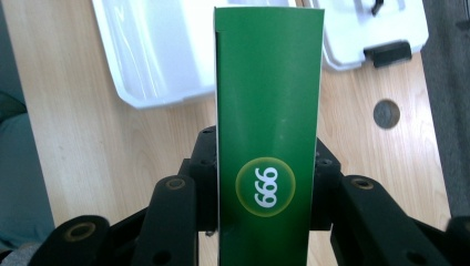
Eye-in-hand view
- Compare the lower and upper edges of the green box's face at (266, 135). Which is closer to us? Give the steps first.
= Normal (right, down, forward): [-0.01, 0.20, -0.98]
Result: upper
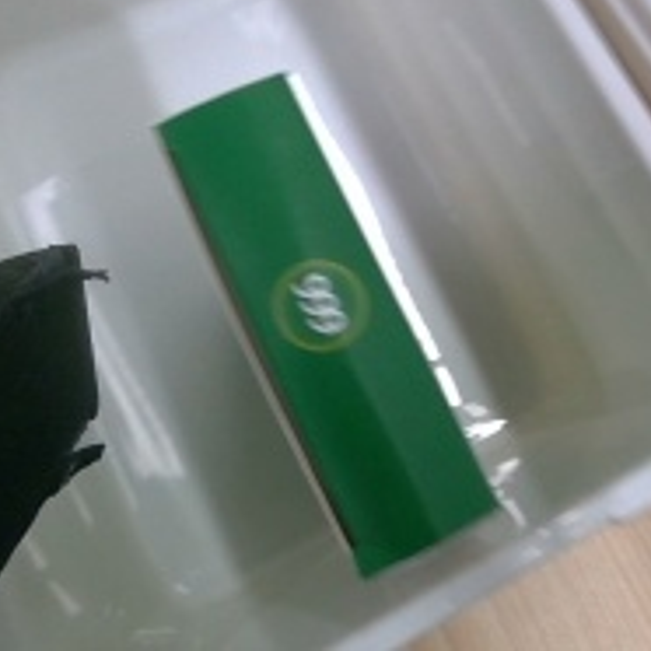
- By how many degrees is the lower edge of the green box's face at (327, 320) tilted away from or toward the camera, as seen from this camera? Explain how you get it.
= Normal (right, down, forward): [-0.05, -0.13, -0.99]
Result: toward by 8°
